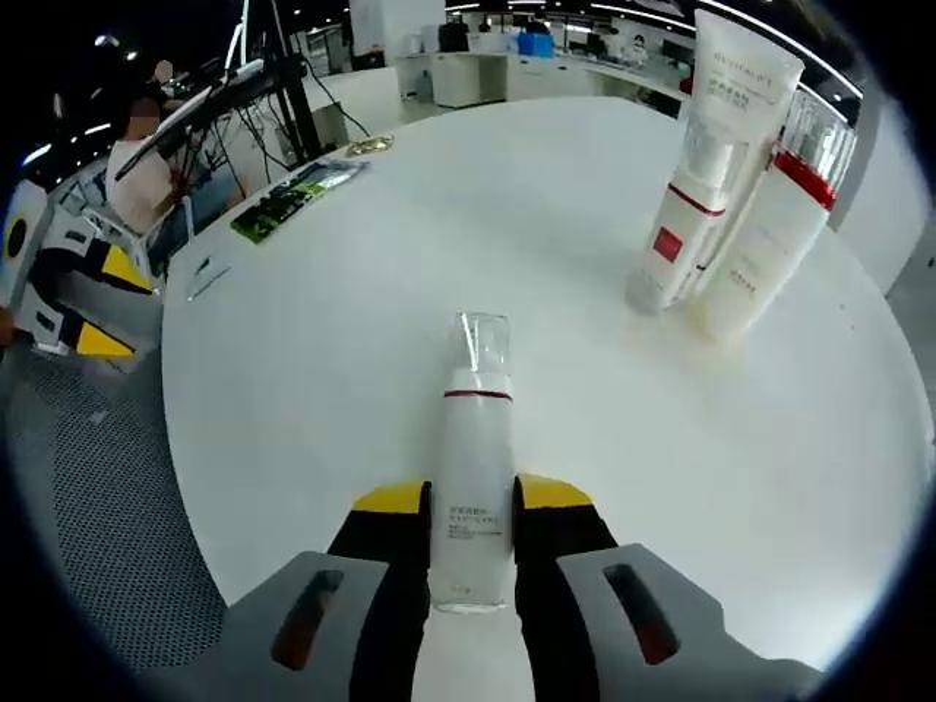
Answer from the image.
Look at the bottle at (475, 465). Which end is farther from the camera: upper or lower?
Upper.
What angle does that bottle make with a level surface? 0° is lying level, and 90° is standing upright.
2 degrees.
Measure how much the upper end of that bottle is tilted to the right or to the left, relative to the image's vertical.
Right by 4 degrees.
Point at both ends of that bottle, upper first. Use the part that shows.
(485, 314) and (463, 612)
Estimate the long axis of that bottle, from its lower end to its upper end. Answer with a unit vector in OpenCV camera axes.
[0.08, -0.83, 0.56]
